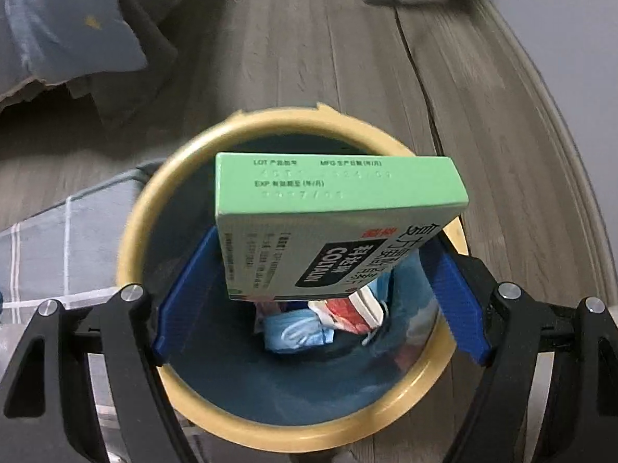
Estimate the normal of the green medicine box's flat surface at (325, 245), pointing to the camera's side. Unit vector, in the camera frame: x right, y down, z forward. x=0.12, y=0.90, z=-0.42
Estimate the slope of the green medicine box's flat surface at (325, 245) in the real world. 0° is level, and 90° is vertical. 82 degrees
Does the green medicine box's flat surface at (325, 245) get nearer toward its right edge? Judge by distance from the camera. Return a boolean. false
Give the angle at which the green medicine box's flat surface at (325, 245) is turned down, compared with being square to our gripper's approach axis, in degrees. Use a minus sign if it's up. 36
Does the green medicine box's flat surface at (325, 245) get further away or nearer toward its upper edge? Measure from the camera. nearer
